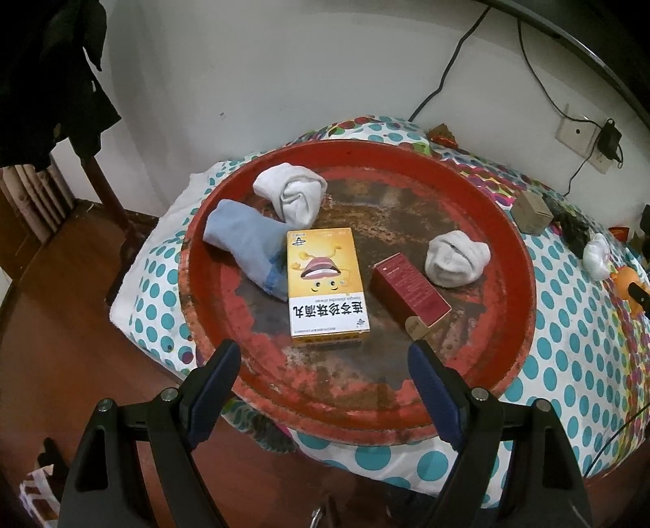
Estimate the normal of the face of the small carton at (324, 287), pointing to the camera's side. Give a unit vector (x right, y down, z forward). x=0.04, y=-0.54, z=-0.84
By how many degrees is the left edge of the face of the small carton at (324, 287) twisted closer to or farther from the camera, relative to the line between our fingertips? 1 degree closer to the camera
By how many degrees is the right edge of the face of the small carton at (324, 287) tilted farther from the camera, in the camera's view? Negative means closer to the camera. 2
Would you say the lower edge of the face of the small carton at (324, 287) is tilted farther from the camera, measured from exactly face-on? no
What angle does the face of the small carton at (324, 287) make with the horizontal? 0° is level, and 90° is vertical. 4 degrees
